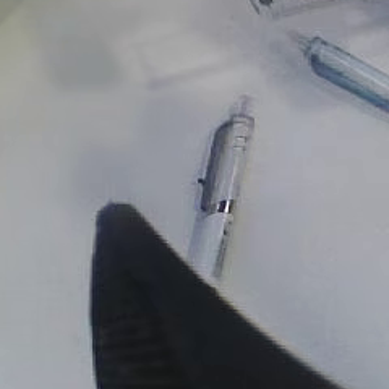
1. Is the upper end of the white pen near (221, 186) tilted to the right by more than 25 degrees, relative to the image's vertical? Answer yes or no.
No.
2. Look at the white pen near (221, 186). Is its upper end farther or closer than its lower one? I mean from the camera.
Farther.
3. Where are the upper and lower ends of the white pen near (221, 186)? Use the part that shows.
(245, 95) and (198, 279)
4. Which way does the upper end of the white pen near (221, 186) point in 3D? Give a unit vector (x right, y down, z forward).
x=0.26, y=-0.90, z=0.36
